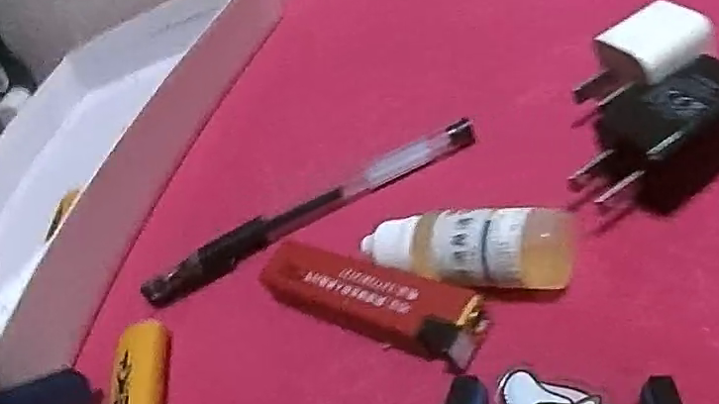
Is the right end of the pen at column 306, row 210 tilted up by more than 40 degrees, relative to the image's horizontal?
No.

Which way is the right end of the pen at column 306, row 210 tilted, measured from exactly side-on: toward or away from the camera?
Toward.

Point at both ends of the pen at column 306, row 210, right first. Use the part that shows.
column 473, row 129 and column 145, row 299

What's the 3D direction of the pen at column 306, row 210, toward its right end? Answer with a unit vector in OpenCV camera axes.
(0.88, -0.43, -0.20)

